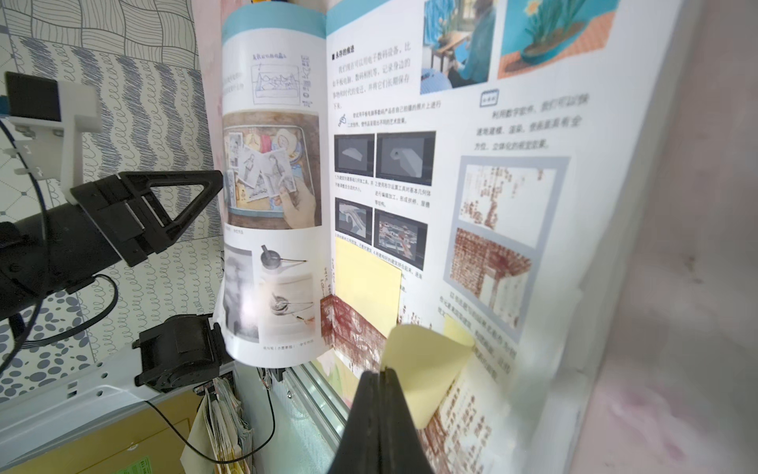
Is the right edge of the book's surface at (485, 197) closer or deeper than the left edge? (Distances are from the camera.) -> closer
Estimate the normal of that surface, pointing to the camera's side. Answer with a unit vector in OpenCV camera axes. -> (-0.75, 0.18, -0.64)
